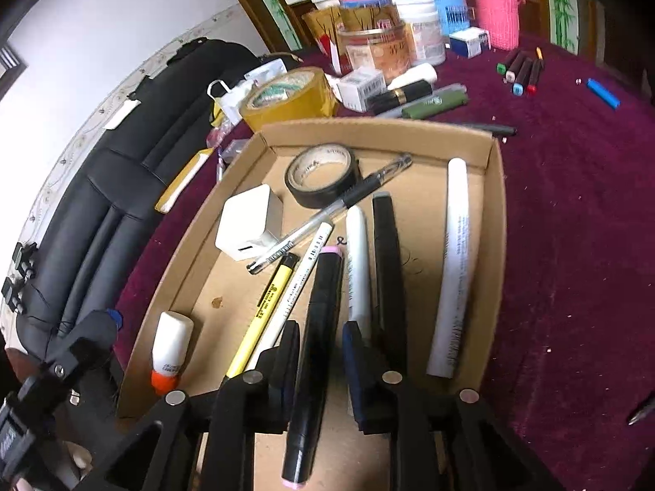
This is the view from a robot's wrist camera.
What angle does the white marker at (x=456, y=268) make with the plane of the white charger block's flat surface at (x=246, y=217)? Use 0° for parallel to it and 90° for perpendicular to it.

2°

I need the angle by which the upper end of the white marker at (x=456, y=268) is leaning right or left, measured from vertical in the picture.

5° right

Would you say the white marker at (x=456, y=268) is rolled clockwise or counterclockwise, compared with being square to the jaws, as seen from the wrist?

clockwise

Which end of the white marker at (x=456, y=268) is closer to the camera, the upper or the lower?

the lower end

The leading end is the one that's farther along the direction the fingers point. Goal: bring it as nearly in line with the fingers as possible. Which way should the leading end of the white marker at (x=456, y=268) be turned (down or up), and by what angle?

turn it 55° down

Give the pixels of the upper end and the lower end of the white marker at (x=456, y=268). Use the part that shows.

(x=456, y=158) and (x=439, y=376)

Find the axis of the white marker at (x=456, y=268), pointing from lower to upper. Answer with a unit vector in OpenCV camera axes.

x=0.27, y=-0.88, z=0.40

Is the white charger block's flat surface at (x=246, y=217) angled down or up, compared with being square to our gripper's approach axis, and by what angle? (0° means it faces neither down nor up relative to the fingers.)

39° up

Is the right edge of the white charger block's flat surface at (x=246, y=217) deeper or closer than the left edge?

closer

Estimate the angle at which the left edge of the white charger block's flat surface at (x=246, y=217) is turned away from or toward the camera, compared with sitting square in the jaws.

21° away from the camera

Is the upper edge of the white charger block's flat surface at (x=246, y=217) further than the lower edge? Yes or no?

yes

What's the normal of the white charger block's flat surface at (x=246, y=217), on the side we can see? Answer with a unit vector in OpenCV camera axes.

x=-0.32, y=-0.44, z=-0.84

